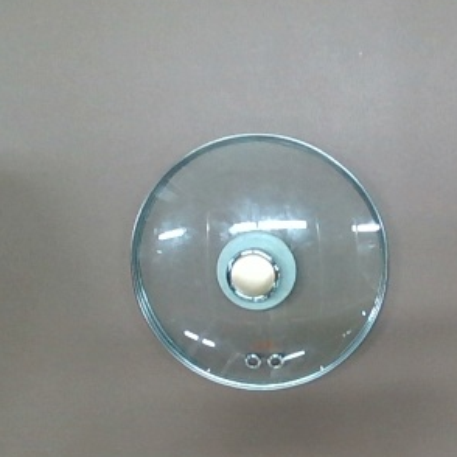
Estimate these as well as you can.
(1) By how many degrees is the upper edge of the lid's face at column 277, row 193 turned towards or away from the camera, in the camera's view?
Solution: 0°
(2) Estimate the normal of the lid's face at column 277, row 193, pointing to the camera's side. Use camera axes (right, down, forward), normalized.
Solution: x=-0.16, y=0.06, z=-0.98
